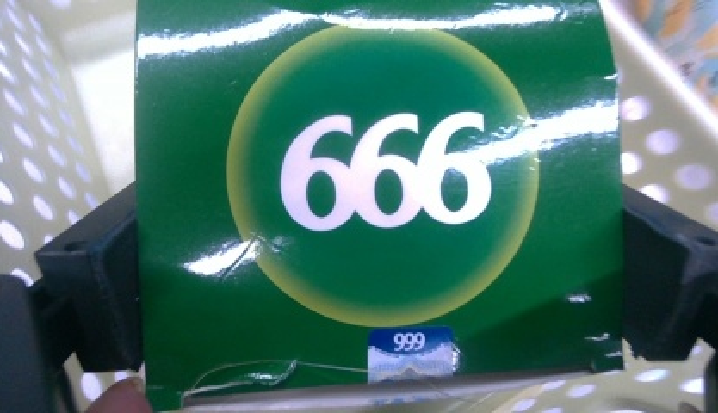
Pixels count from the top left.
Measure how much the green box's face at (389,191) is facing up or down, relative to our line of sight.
2° up
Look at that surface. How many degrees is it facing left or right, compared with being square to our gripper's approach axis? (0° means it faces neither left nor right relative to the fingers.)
3° right
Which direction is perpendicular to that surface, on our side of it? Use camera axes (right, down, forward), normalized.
(0.06, 0.00, -1.00)
